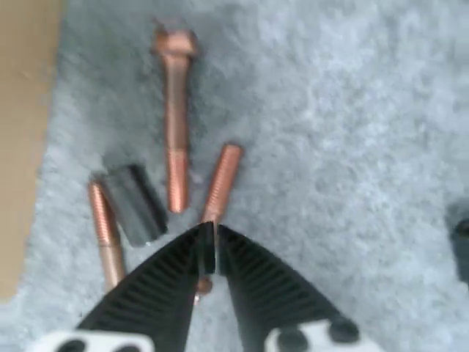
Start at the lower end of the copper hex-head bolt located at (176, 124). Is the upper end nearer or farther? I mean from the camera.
Nearer

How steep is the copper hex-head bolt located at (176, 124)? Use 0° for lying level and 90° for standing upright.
2 degrees

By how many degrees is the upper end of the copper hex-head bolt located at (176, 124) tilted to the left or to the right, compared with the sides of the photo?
To the left by 1 degree

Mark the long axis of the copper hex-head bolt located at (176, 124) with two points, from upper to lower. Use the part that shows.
(174, 28) and (177, 212)

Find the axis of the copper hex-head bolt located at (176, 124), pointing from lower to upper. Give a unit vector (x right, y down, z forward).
[0.04, -0.95, -0.30]

